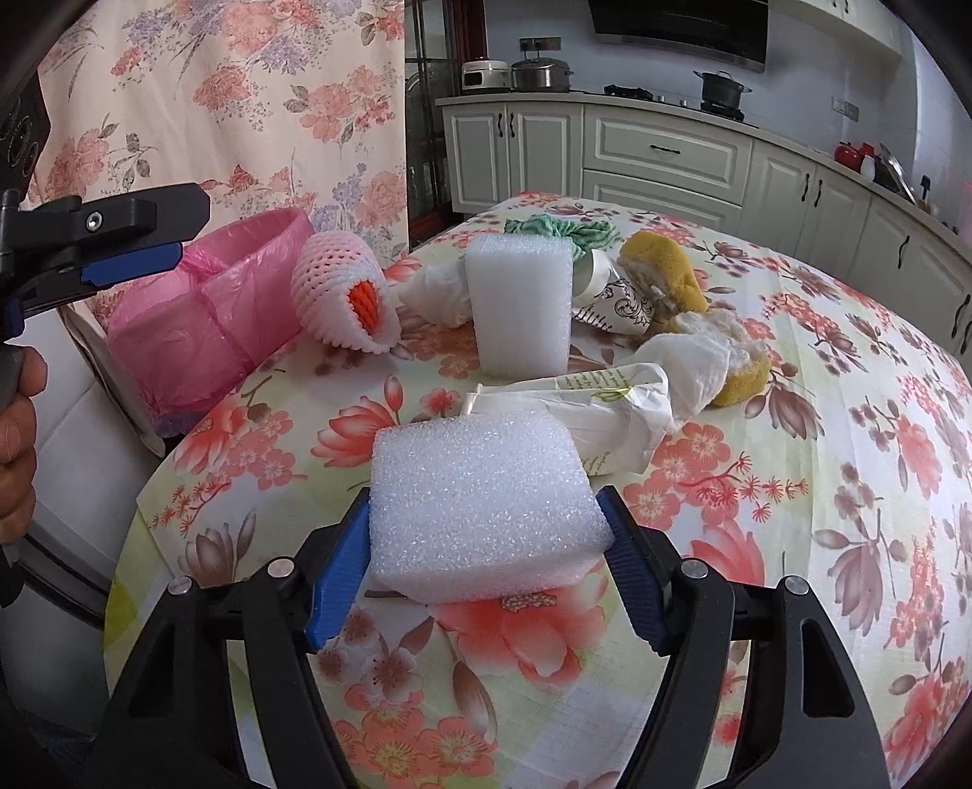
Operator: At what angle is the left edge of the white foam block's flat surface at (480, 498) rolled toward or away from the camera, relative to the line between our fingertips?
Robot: away from the camera by 4 degrees
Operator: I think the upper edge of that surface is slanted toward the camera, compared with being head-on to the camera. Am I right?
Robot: no
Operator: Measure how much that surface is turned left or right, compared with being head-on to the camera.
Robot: left by 5 degrees
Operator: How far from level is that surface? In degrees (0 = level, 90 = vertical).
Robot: 2 degrees
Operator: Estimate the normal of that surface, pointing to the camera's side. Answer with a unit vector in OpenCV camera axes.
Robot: [-0.06, -0.67, -0.74]
